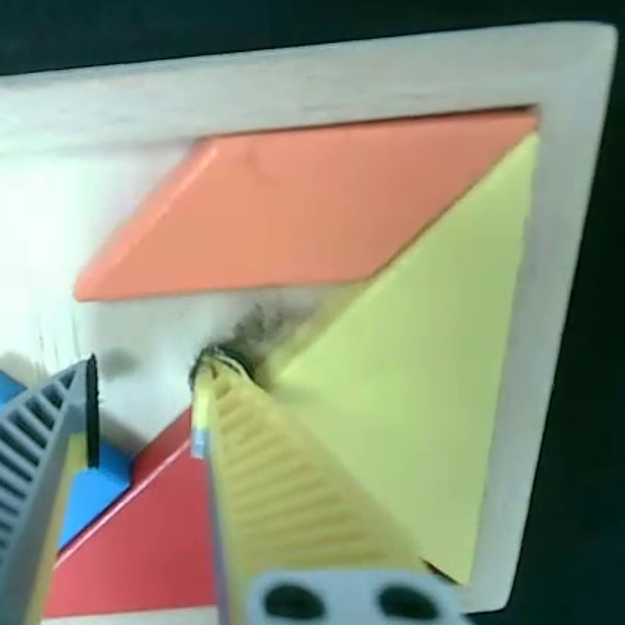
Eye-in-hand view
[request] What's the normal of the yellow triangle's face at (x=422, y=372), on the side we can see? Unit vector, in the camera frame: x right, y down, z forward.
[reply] x=0.22, y=0.49, z=-0.85
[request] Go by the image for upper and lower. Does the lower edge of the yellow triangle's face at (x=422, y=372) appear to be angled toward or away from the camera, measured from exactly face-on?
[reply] Away.
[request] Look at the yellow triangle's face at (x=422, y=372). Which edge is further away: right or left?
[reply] Right.
